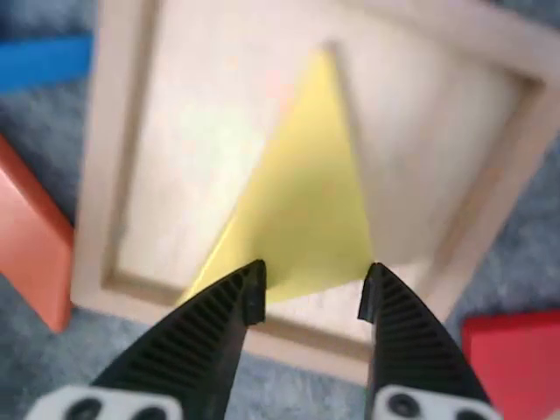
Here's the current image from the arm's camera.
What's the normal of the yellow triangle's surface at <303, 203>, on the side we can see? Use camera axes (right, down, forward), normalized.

[-0.02, 0.43, -0.90]

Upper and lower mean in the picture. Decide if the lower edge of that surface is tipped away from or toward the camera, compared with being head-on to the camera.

Away

